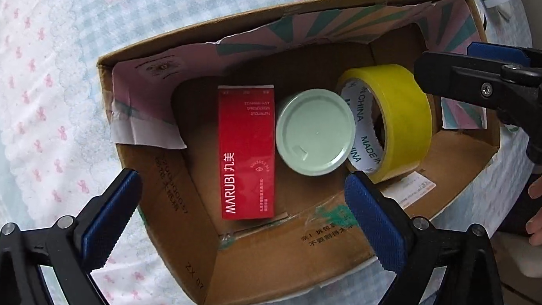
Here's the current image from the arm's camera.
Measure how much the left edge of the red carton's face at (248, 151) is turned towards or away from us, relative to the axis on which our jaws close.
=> towards us by 4°
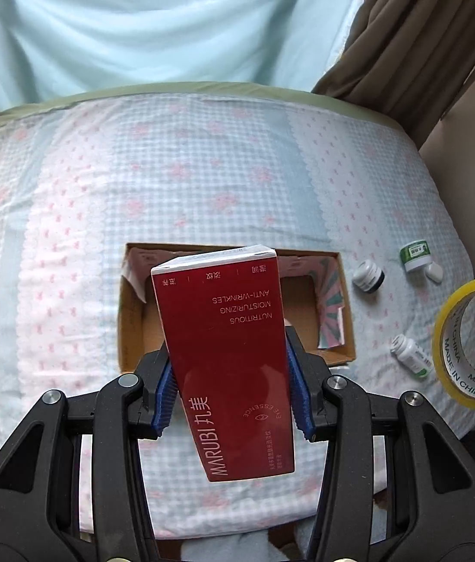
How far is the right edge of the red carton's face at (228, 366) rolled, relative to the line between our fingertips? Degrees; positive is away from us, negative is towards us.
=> 0
